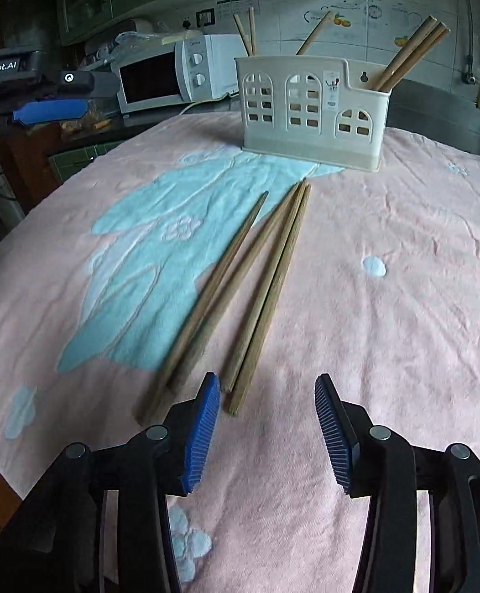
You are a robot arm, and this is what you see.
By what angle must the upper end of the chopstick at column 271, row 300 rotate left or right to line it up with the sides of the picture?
turn it 19° left
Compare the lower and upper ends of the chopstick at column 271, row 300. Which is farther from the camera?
the upper end
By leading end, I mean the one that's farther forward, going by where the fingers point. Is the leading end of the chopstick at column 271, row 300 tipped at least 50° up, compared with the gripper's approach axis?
no
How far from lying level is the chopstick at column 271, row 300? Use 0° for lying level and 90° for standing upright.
0°
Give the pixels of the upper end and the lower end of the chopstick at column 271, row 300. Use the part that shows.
column 310, row 185 and column 232, row 414
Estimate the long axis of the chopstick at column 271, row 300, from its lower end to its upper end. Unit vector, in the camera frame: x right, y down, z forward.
x=0.32, y=-0.75, z=0.58
